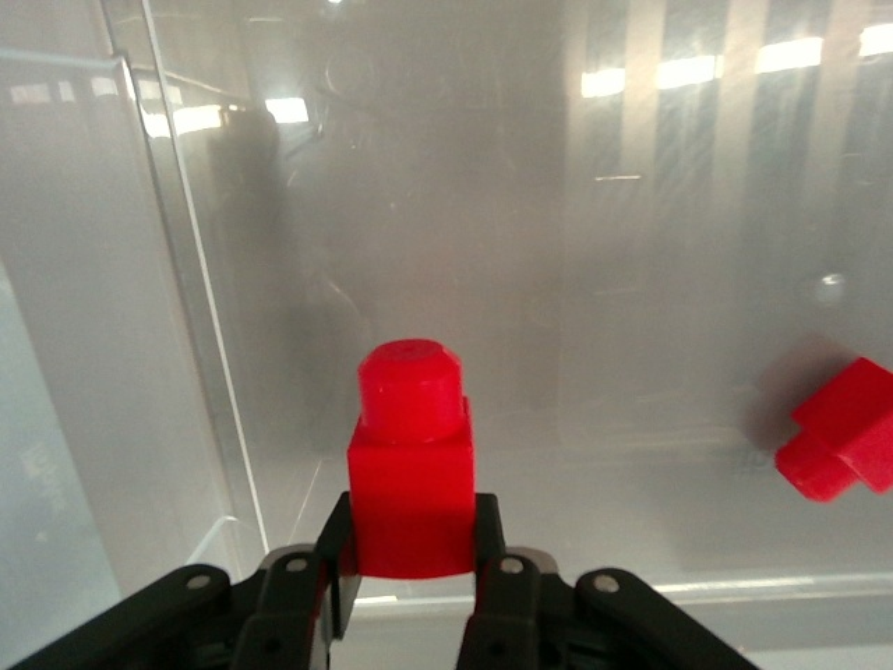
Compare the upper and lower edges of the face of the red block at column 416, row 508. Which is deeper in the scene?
the lower edge
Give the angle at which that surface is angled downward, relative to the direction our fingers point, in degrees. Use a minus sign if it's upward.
6
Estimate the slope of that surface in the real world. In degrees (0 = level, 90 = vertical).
10°
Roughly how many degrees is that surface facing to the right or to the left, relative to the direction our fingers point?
1° to the left
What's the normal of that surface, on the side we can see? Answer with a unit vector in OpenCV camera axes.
[-0.03, 0.17, -0.98]
